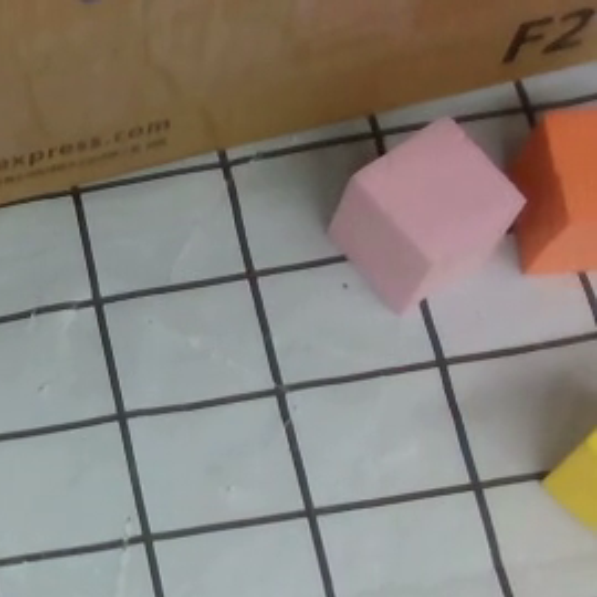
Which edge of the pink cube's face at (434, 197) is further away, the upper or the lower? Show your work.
Normal (right, down, forward): [0.16, -0.43, -0.89]
Result: the upper edge
